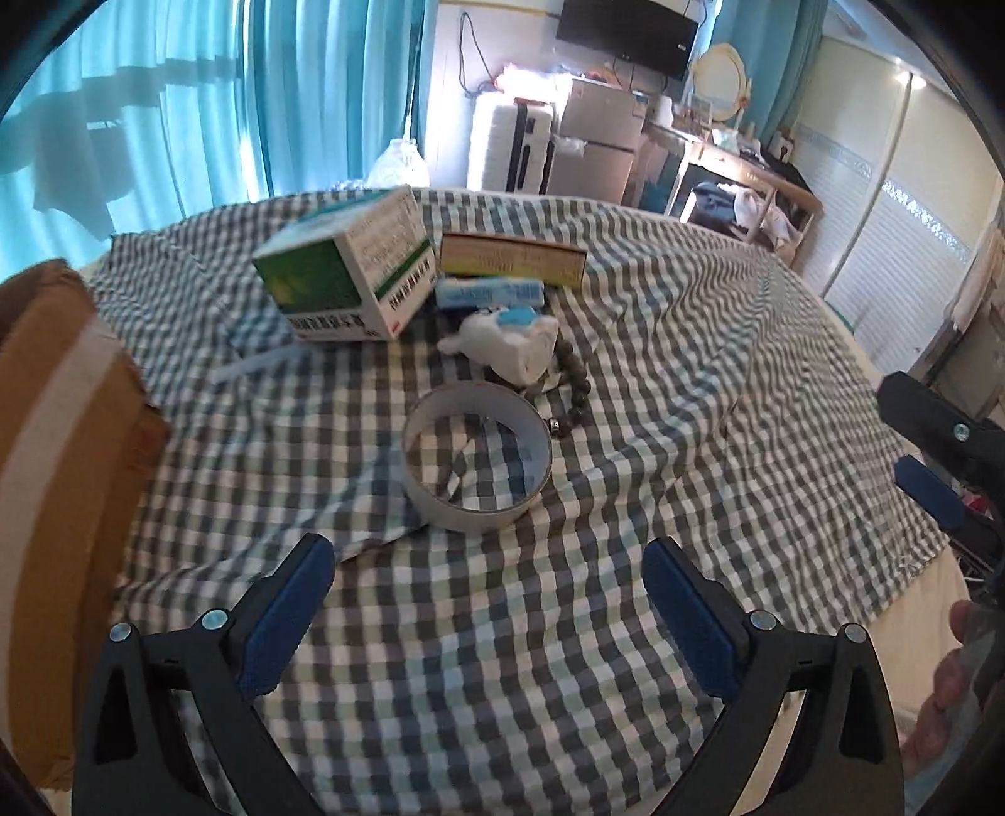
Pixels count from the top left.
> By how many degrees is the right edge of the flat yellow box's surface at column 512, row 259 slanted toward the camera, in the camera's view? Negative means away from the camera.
-7
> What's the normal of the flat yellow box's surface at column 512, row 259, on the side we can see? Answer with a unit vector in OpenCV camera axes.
(0.09, 0.35, -0.93)
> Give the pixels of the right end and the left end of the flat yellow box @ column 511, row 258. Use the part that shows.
column 585, row 270 and column 436, row 251
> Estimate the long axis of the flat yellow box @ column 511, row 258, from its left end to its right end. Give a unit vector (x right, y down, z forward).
(0.99, 0.09, 0.12)
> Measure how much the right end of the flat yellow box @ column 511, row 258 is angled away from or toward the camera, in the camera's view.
6° away from the camera.
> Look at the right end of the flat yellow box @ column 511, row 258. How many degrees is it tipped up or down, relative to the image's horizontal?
7° down.
